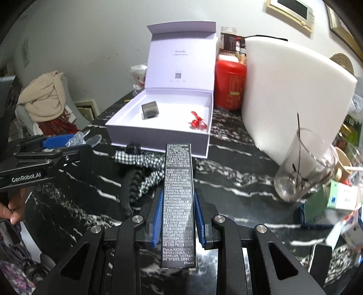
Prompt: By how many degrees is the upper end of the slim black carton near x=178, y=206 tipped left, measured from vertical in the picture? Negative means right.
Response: 0

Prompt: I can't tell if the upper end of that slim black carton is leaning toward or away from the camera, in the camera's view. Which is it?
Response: Away from the camera.

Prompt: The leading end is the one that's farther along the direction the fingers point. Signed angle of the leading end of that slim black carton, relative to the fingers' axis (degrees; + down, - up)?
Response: -35

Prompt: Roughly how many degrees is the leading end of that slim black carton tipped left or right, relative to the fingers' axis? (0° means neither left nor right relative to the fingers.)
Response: 0°.

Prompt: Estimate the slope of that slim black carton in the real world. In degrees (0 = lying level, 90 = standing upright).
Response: 4°.

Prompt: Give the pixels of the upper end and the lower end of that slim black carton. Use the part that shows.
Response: x=178, y=143 and x=178, y=268

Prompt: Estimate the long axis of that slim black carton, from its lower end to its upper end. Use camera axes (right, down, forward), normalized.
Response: (-0.01, -0.73, 0.68)

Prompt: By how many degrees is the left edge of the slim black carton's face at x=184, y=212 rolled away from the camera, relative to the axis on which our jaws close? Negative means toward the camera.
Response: 1

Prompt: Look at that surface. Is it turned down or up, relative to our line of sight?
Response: Up.

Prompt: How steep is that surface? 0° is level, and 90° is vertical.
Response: 5°.

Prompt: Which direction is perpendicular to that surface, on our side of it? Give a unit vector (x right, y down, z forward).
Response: (0.00, -0.68, -0.73)

